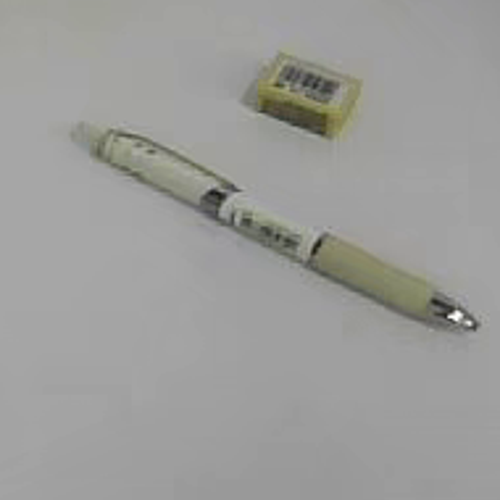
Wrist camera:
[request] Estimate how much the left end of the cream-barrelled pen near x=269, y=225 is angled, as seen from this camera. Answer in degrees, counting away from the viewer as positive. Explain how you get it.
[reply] Ends: left x=76, y=126; right x=475, y=331
Axis, right to left (right, down, forward): x=-0.86, y=-0.47, z=0.22
Result: 13
